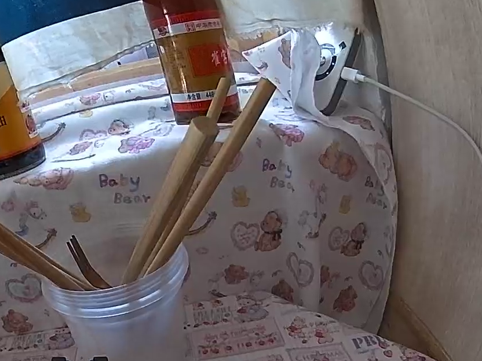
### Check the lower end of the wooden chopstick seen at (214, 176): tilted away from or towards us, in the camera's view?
away from us

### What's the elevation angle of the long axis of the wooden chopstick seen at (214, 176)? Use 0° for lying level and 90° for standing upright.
53 degrees

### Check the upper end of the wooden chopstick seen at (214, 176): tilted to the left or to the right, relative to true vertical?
to the right

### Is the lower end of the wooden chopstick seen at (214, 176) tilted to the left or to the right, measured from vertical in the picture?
to the left

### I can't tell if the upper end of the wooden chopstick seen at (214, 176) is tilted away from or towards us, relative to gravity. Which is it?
towards us

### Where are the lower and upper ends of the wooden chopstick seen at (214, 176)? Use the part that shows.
(153, 271) and (269, 80)

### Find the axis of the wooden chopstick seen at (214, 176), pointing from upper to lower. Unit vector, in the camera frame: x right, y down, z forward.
(-0.53, 0.78, 0.34)

